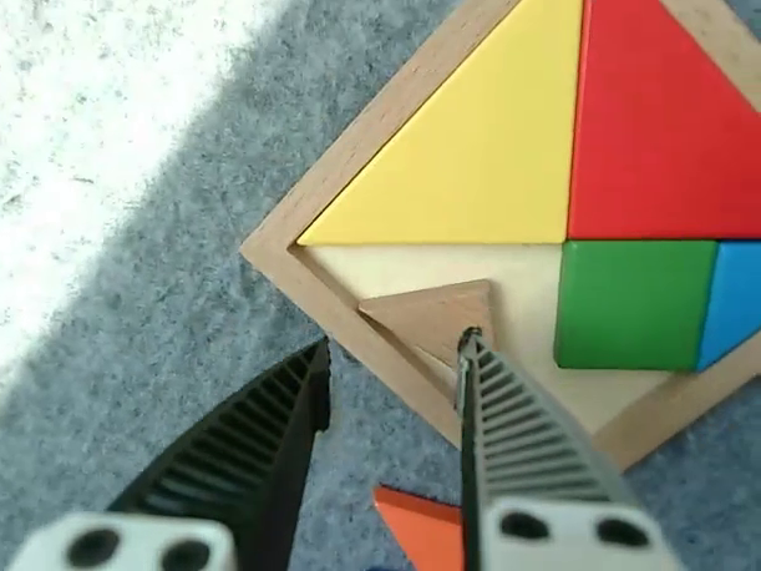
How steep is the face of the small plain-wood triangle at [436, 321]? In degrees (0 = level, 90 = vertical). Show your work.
Normal (right, down, forward): (-0.07, 0.34, -0.94)
Up: (-0.08, 0.32, -0.94)
Result: 1°
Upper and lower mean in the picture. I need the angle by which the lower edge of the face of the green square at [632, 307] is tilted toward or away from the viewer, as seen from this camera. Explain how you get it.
Normal (right, down, forward): (-0.09, 0.33, -0.94)
Result: away by 22°
